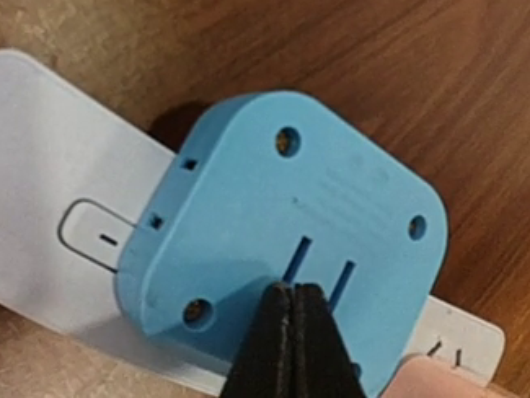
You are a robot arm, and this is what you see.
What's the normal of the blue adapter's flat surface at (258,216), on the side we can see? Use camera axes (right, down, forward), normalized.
x=0.45, y=0.13, z=-0.88

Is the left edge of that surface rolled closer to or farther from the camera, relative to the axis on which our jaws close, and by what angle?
closer to the camera by 30 deg

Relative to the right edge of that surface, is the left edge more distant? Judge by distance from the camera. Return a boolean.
false

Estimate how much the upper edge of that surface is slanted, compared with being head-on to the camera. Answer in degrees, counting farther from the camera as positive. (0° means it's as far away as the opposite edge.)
-10

